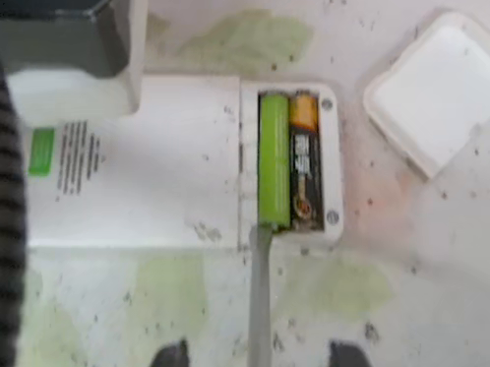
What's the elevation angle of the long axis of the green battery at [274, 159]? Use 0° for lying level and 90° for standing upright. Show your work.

Ends: upper [273, 92]; lower [274, 228]
Axis, lower to upper (right, down, forward): (0.01, -0.96, 0.29)
Up: (-0.01, -0.28, -0.96)
Result: 1 degree.

